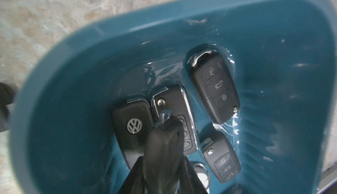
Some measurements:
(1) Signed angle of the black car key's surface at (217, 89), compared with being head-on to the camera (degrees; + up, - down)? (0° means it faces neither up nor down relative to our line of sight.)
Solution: -16
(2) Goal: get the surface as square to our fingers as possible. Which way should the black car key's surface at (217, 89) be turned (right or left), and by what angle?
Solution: Turn it 9° left
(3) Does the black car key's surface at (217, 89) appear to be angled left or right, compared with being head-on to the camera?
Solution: Right
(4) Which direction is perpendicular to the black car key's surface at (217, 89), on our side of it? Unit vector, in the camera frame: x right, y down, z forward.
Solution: x=0.18, y=0.29, z=-0.94
